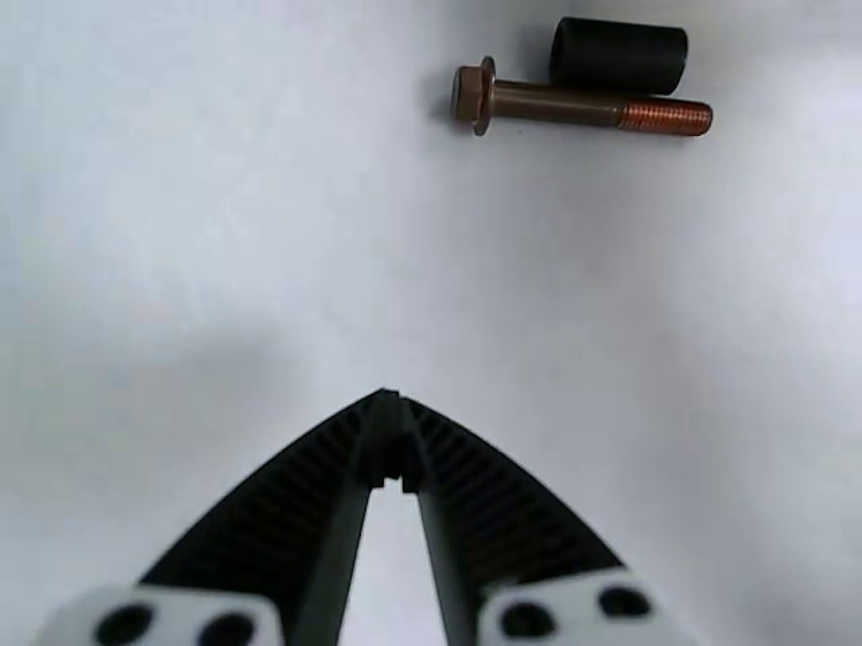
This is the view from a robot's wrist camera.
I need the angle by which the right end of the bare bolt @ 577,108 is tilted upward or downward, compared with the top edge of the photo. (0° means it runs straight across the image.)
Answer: down by 6 degrees
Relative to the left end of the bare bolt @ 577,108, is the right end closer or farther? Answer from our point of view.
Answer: farther
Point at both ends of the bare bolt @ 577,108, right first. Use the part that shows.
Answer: 711,122 and 451,94
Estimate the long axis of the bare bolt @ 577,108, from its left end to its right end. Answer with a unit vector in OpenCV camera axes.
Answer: [0.99, 0.06, 0.13]
